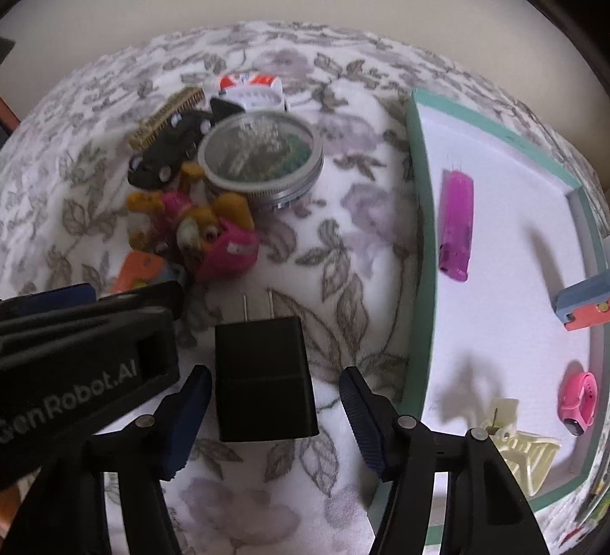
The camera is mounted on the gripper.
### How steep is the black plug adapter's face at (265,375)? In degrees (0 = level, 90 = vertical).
9°

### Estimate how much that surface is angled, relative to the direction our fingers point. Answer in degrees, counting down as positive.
-36

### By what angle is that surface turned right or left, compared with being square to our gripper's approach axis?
7° left

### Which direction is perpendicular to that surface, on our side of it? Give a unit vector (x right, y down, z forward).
(0.02, -0.45, -0.89)

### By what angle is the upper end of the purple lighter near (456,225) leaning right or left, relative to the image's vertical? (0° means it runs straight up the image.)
4° right

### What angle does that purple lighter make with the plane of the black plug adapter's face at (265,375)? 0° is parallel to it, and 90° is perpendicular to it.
6°

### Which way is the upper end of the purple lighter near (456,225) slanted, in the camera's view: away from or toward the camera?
Away

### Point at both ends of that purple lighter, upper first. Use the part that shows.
(457,171) and (450,279)

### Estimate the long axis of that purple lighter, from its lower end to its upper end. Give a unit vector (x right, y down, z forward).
(0.37, -0.87, 0.33)

